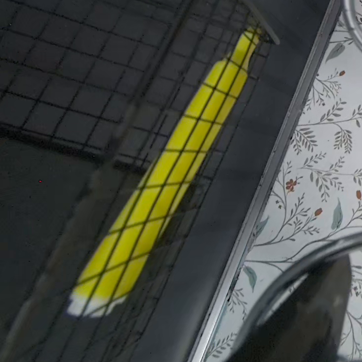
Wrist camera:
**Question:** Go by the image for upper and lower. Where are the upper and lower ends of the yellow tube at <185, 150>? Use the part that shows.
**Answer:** <256, 31> and <86, 316>

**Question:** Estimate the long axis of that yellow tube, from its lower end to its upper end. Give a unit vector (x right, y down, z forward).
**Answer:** (0.38, -0.91, 0.13)

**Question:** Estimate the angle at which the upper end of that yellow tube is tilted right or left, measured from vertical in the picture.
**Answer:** right by 31 degrees

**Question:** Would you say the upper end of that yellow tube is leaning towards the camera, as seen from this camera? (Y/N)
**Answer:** N

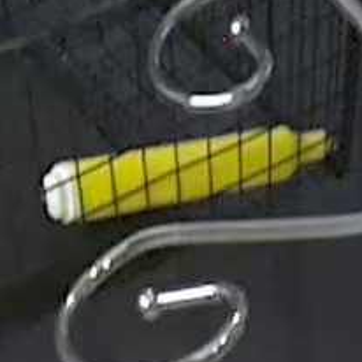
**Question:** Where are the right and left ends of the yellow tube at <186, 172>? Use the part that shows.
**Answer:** <330, 146> and <44, 198>

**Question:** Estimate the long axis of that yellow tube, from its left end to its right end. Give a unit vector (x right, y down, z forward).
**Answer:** (0.81, -0.14, 0.57)

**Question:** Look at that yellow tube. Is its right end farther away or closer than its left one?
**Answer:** farther away

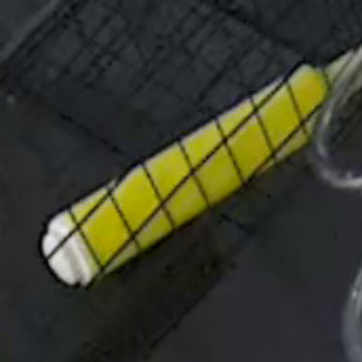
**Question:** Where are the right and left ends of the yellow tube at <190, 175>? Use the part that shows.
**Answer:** <332, 83> and <49, 266>

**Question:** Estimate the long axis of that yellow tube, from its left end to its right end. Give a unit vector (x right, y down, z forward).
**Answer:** (0.77, -0.45, 0.46)

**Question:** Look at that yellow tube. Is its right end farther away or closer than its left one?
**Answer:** farther away

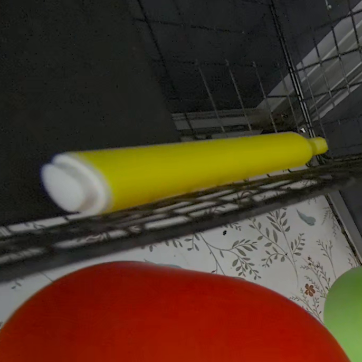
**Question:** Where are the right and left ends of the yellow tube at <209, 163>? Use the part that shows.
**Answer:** <325, 141> and <48, 193>

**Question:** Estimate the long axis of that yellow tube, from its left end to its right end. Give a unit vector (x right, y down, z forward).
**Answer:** (0.71, -0.25, 0.65)

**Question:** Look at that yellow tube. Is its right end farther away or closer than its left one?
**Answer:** farther away

